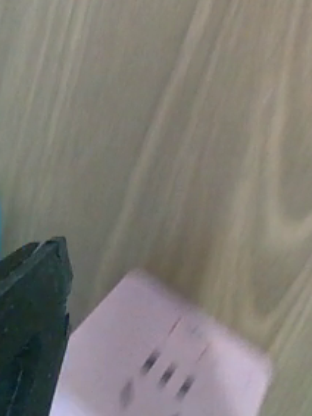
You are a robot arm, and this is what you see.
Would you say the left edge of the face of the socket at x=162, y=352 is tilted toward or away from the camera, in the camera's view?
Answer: Toward the camera
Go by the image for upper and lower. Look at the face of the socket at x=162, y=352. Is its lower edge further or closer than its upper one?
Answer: Closer
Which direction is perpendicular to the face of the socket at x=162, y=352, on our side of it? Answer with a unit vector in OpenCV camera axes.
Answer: [0.45, -0.75, -0.48]
